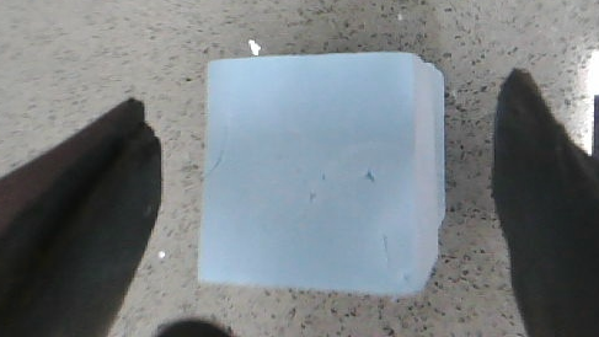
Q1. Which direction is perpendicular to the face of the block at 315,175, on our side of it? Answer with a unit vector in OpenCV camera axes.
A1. x=-0.29, y=0.11, z=-0.95

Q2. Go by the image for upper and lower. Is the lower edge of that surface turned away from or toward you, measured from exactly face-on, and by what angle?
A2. 7 degrees away from me

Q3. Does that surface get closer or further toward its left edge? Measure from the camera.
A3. further

